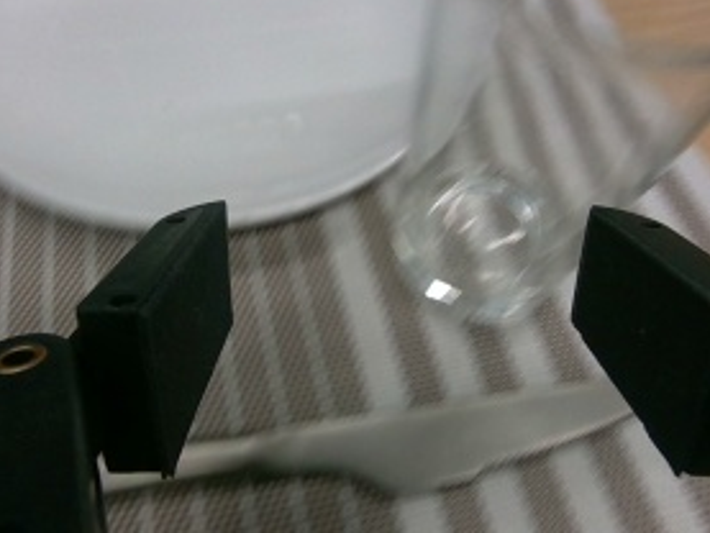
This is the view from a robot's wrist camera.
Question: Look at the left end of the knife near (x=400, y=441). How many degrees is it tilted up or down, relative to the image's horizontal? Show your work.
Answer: Ends: left (x=175, y=466); right (x=630, y=414)
Result: 7° down

